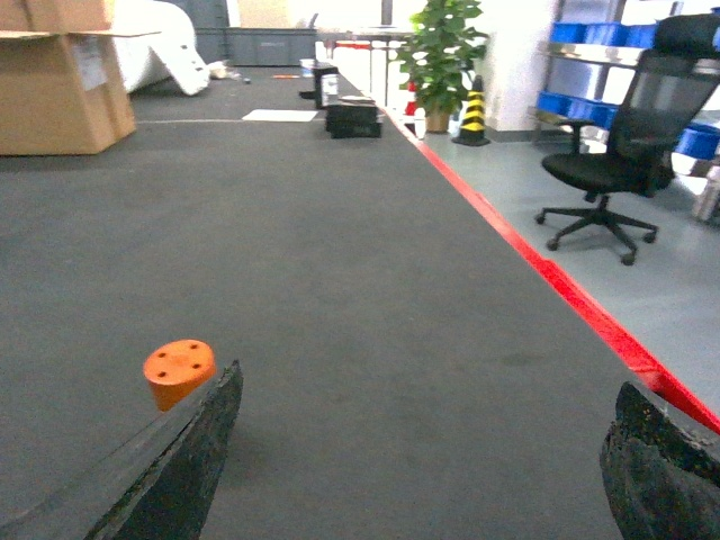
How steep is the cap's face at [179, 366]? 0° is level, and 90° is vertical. 2°
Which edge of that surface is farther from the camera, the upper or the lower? Upper
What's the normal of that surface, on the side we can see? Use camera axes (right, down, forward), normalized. x=0.02, y=-0.85, z=-0.52
